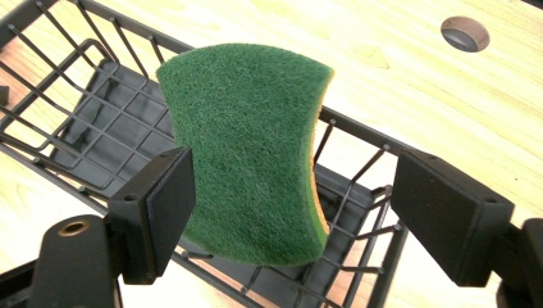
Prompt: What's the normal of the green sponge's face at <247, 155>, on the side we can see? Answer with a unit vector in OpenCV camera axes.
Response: x=-0.25, y=0.25, z=-0.93

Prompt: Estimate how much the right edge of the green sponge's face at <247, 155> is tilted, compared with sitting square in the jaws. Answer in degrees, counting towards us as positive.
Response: 15

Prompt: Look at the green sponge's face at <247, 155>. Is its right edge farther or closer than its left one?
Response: Closer

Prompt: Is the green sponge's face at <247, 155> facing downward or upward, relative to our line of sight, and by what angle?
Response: 16° downward

